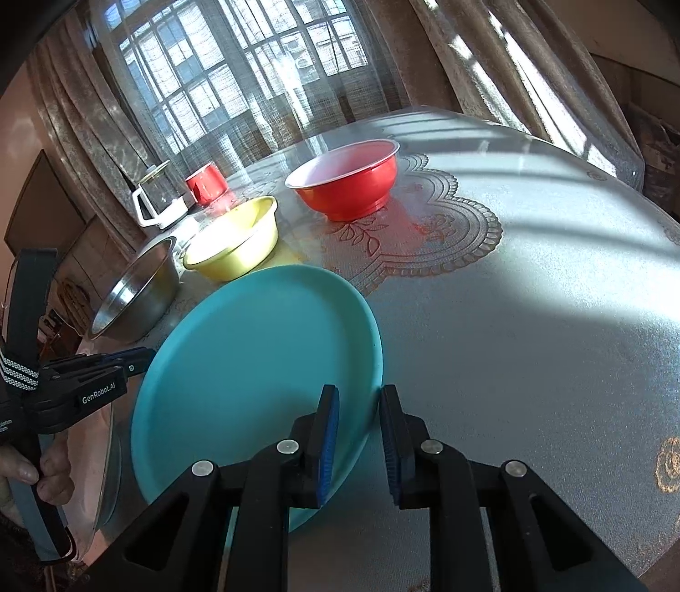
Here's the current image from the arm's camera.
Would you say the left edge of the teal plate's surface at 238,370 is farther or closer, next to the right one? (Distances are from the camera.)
farther
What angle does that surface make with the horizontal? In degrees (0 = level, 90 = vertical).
3°
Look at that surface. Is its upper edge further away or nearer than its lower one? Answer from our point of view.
further away
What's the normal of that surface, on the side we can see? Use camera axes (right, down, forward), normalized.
(-0.36, -0.64, -0.68)
